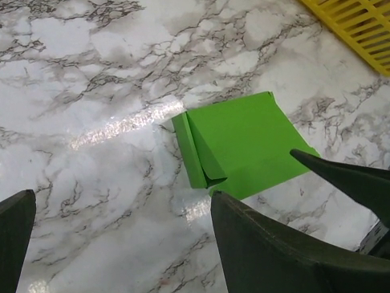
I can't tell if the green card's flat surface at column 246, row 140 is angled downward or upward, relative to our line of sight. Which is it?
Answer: upward
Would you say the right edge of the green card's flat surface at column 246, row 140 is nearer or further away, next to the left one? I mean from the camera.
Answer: further away
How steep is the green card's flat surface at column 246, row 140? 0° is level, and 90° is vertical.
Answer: 25 degrees
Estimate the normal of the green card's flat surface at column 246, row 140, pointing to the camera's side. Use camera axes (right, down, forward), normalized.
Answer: [0.33, -0.53, -0.78]
